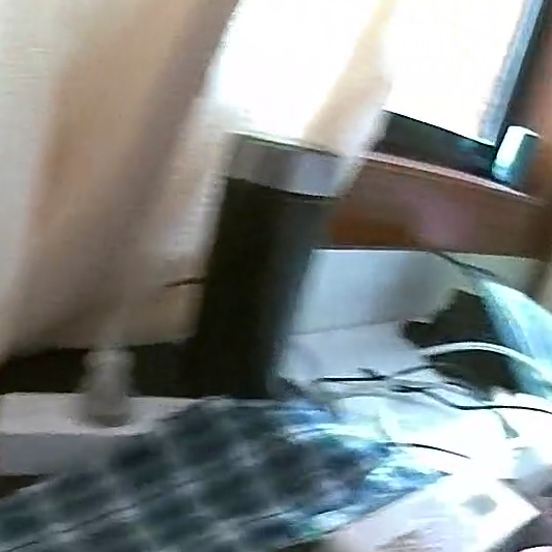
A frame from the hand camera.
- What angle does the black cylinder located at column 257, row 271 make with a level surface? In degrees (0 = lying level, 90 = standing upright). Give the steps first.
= Ends: upper column 290, row 142; lower column 227, row 401
Axis, lower to upper (right, down, forward): (0.23, -0.93, -0.28)
Up: (0.20, -0.93, -0.32)
Result: 88°
